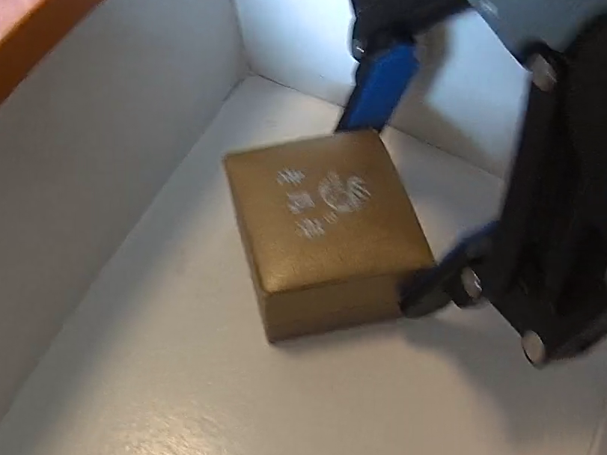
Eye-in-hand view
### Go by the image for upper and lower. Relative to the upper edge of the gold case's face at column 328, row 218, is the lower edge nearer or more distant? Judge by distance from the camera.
Nearer

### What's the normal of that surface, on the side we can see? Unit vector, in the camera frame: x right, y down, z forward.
(0.00, -0.53, -0.85)

